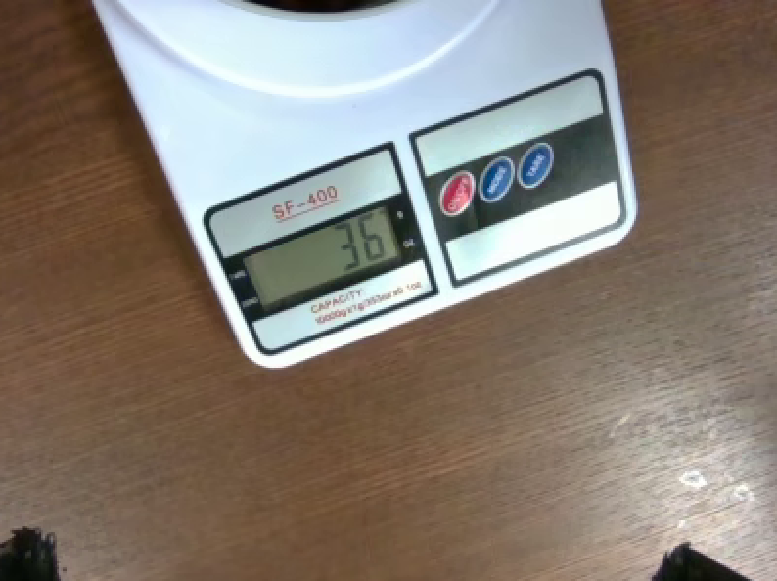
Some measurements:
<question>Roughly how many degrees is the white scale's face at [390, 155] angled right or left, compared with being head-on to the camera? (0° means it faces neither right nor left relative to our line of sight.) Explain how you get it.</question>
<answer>Normal (right, down, forward): x=0.17, y=0.26, z=-0.95
Result: right by 10 degrees</answer>
